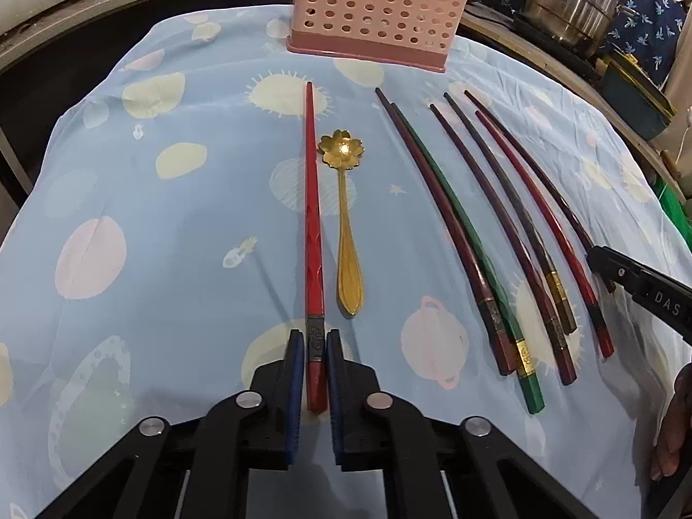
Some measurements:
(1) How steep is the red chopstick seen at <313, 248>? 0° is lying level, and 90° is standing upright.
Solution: 1°.
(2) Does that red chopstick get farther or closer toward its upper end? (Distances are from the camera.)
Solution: Farther.
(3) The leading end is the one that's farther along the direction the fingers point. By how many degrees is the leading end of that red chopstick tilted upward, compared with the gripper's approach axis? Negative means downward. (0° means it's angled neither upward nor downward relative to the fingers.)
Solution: 41
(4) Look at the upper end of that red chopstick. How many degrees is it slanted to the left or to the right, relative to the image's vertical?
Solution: 2° left.
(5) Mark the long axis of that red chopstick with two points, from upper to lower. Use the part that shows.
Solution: <308, 82> and <317, 414>
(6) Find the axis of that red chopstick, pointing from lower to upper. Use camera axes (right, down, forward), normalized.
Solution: (-0.08, -0.84, 0.53)
